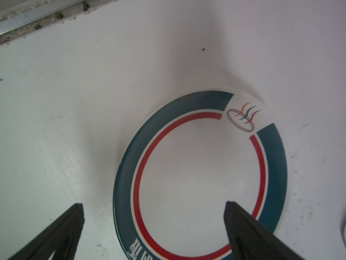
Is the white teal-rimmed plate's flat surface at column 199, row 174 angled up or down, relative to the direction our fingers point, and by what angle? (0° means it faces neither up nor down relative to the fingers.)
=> 22° up
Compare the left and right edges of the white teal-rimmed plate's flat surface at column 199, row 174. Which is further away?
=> Right
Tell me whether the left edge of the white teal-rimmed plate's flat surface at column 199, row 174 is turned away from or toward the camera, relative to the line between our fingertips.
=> Toward
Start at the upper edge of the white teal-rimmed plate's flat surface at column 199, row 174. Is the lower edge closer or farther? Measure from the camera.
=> Farther
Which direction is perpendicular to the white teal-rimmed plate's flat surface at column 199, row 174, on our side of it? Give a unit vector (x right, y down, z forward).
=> [0.32, 0.09, -0.94]
